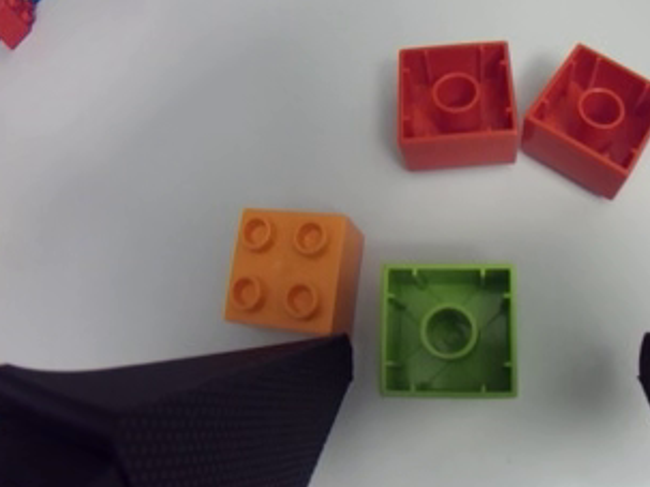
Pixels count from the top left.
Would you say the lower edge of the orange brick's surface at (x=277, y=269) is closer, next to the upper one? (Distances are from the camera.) Yes.
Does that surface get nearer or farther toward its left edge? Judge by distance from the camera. Farther.
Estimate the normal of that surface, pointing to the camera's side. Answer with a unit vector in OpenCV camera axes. [-0.32, -0.26, -0.91]
